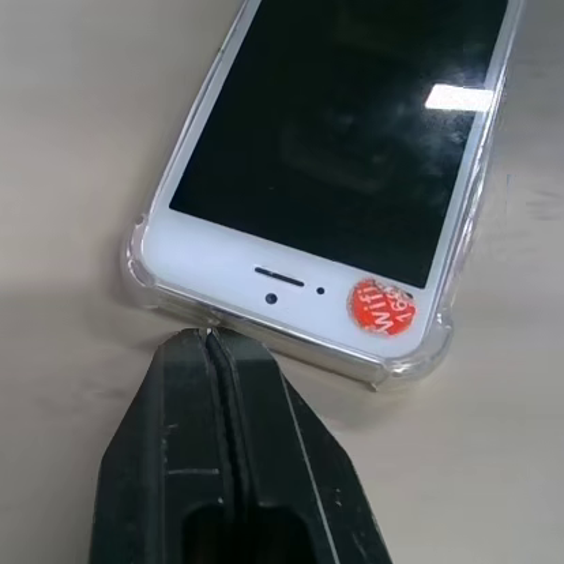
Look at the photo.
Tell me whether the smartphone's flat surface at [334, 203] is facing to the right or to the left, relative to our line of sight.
to the right
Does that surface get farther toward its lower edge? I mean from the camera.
no
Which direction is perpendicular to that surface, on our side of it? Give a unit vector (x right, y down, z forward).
x=0.15, y=-0.38, z=-0.91
